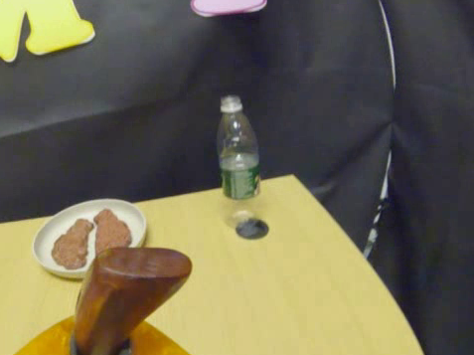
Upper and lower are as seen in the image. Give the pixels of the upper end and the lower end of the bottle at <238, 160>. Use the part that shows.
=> <231, 95> and <240, 226>
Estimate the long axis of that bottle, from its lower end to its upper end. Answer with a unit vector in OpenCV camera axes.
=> x=-0.04, y=-0.95, z=-0.30
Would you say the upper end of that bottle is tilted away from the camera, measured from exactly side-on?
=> no
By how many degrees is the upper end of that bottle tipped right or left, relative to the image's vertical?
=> left by 4°
